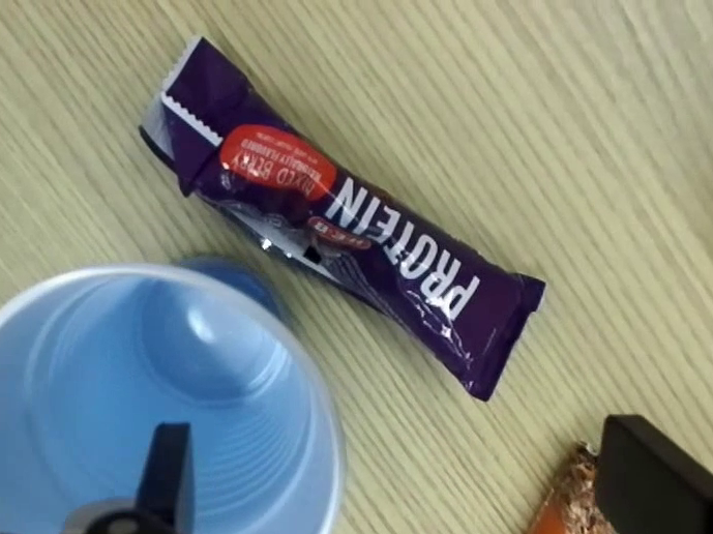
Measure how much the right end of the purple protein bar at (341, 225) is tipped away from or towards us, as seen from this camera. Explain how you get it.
Ends: right (530, 349); left (152, 101)
Axis, left to right (right, down, forward): (0.83, 0.54, 0.15)
Result: away by 6 deg

